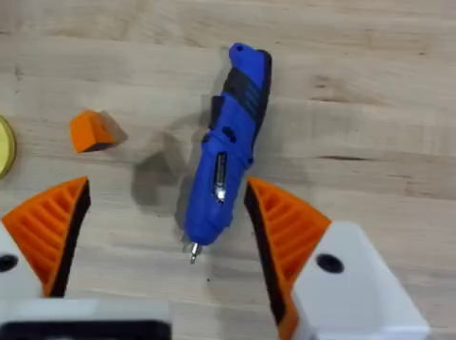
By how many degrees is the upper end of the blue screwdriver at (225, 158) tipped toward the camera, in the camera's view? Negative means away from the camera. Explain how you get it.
Ends: upper (259, 47); lower (193, 263)
Axis, lower to upper (right, down, forward): [0.29, -0.96, -0.01]
Result: -2
